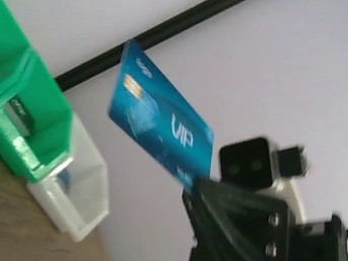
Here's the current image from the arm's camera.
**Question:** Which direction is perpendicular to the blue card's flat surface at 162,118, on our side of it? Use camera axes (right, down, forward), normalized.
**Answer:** x=0.74, y=-0.28, z=-0.60

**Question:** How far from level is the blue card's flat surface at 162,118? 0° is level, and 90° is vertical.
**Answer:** 35°

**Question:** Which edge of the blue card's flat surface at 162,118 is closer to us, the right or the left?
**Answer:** left

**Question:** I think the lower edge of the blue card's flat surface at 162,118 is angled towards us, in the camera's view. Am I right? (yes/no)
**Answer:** yes

